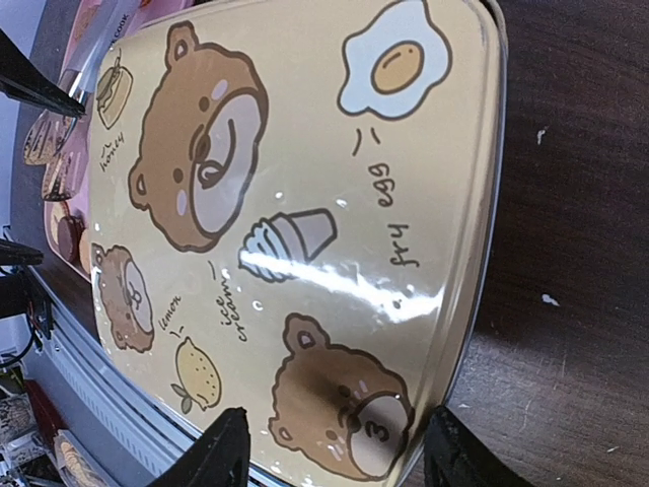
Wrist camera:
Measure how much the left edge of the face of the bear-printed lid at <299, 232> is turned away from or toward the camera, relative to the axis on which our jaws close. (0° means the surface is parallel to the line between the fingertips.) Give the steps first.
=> Normal (right, down, forward): (-0.47, 0.15, -0.87)
Line between the fingertips: (1.00, -0.02, -0.03)
Result: 27° away
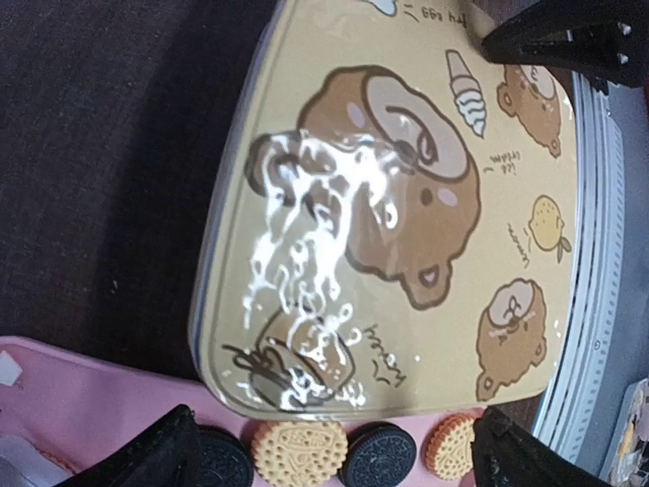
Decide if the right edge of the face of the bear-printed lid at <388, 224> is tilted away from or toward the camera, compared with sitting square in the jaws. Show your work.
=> Normal (right, down, forward): (0.42, -0.02, -0.91)
Line between the fingertips: (1.00, 0.00, -0.04)
Result: Away
